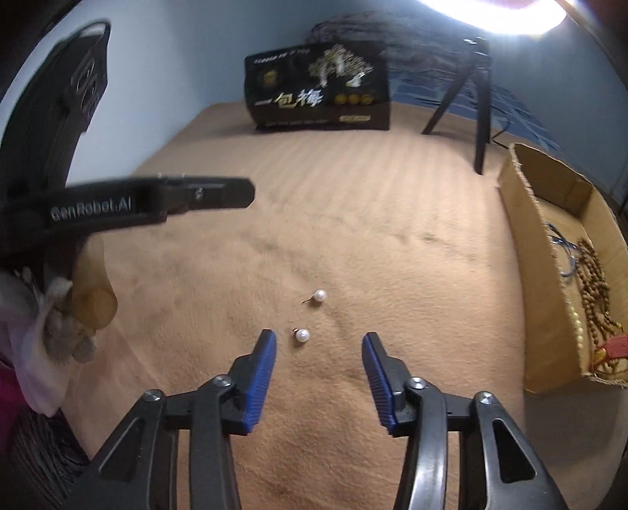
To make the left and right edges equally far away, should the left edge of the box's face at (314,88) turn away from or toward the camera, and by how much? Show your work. Normal (right, down, forward): [-0.22, 0.49, -0.84]
Result: Turn it toward the camera by 13 deg
